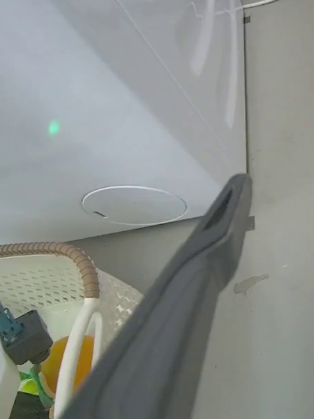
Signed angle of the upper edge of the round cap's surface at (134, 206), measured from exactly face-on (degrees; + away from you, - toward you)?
-65
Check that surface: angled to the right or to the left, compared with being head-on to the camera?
Left.
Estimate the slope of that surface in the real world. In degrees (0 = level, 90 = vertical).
90 degrees.
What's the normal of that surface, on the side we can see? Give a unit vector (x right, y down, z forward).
x=-0.08, y=0.91, z=-0.41
